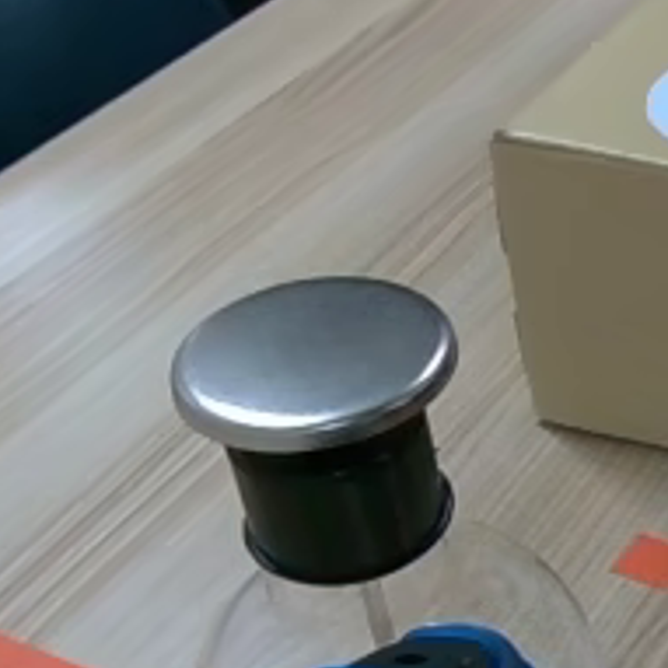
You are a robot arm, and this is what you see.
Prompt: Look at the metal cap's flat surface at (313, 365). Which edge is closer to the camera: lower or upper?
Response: lower

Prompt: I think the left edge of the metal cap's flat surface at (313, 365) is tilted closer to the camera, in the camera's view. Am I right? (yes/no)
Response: no

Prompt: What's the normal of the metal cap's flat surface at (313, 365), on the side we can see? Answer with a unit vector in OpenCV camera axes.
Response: (-0.16, -0.82, -0.55)

